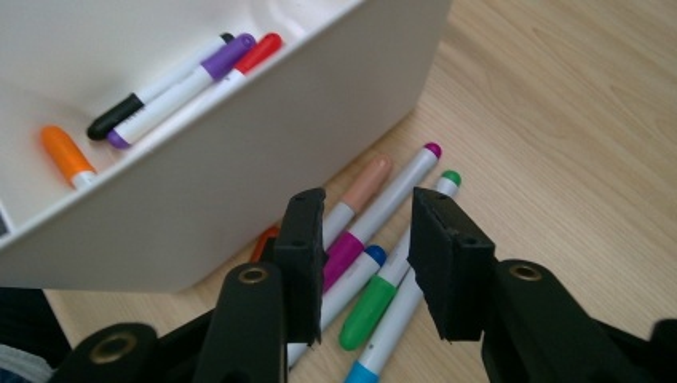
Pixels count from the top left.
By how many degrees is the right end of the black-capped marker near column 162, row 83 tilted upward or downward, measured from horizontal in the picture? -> Up by 35 degrees
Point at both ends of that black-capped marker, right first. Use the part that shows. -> column 231, row 35 and column 87, row 135
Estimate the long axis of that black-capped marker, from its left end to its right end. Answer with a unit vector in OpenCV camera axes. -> x=0.74, y=-0.64, z=0.21
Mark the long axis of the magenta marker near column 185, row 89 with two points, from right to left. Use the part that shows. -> column 253, row 38 and column 112, row 144
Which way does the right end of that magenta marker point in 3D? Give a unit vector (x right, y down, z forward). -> x=0.74, y=-0.65, z=0.17
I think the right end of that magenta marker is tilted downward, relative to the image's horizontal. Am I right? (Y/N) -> N
